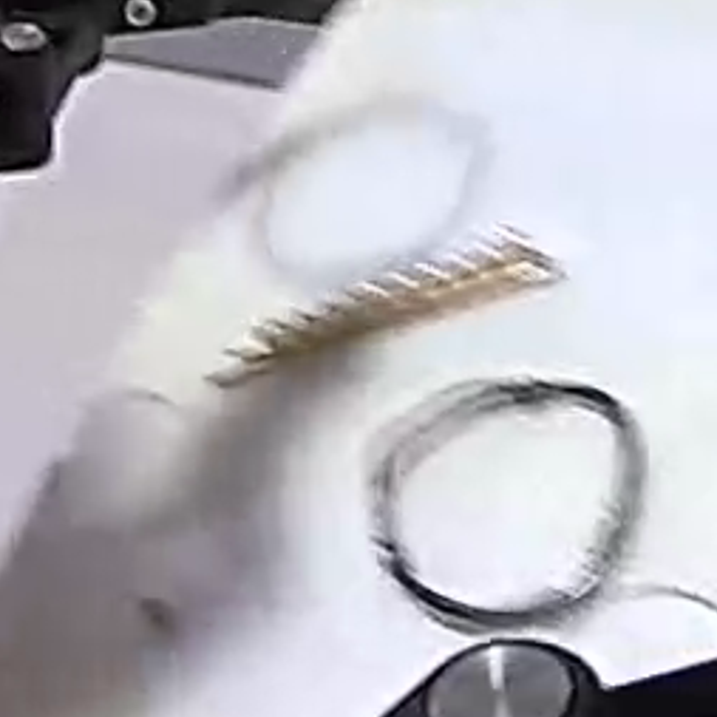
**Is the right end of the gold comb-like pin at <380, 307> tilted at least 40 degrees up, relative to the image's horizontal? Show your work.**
Ends: right <553, 246>; left <207, 366>
Result: no

